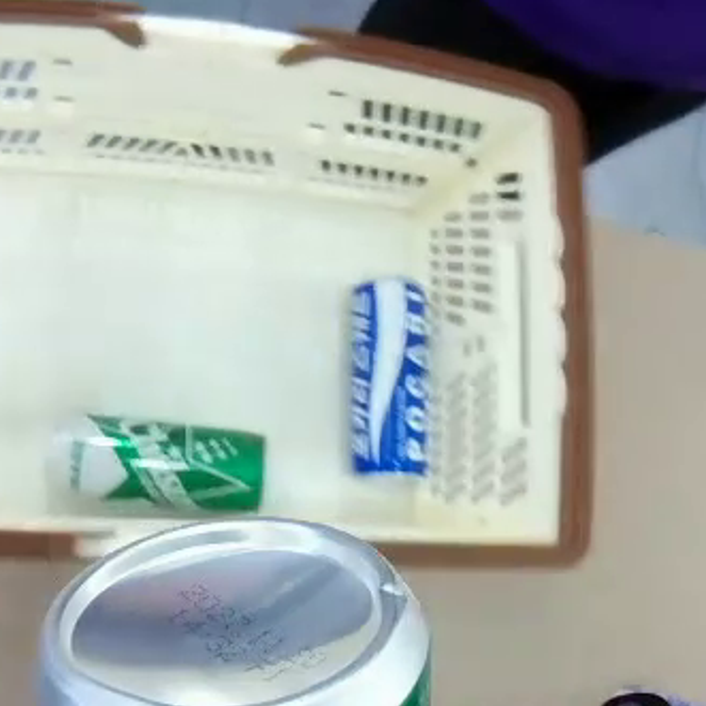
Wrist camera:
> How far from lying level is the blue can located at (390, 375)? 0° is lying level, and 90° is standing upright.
0°
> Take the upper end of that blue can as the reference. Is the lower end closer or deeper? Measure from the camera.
closer
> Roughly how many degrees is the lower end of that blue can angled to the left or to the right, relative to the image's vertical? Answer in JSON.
{"direction": "left", "degrees": 1}
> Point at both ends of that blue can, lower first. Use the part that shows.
(387, 473) and (391, 278)
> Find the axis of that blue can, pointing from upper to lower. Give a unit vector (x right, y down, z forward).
x=-0.03, y=0.98, z=-0.20
